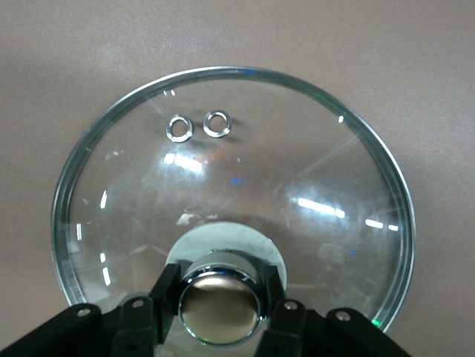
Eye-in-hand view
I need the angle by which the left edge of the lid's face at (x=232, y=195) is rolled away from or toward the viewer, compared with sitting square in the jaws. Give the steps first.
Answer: Normal (right, down, forward): [-0.03, 0.20, -0.98]
Line between the fingertips: [1.00, -0.02, -0.01]
Result: 2° away.
